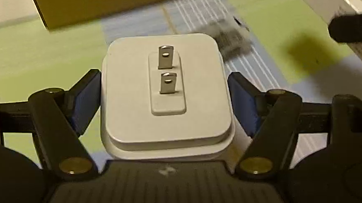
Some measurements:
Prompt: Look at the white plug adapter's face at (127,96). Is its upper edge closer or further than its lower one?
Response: Further

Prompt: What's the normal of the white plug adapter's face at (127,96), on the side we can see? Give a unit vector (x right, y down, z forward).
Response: (0.03, -0.41, -0.91)

